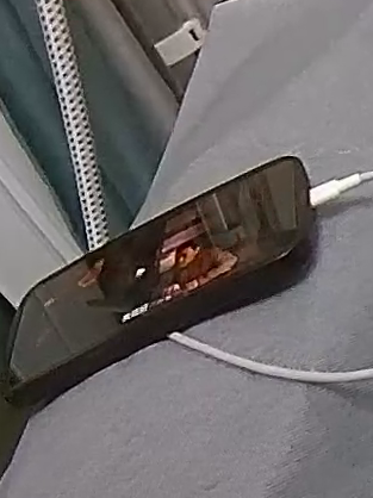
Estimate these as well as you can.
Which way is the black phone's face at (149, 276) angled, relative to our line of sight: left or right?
Left.
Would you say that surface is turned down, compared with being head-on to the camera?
No.
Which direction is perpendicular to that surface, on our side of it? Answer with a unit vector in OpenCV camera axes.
[-0.50, -0.71, -0.50]
